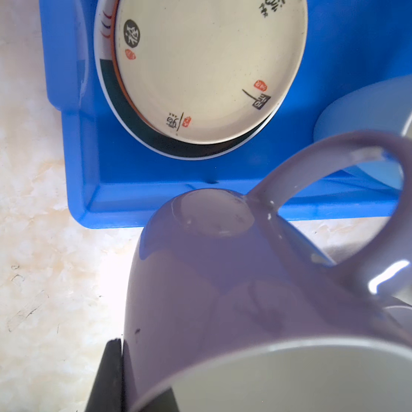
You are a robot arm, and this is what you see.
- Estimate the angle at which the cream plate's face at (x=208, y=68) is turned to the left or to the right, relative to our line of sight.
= 17 deg right.
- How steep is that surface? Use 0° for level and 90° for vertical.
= 2 deg.
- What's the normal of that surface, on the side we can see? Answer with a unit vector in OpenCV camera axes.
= x=0.30, y=0.24, z=-0.93
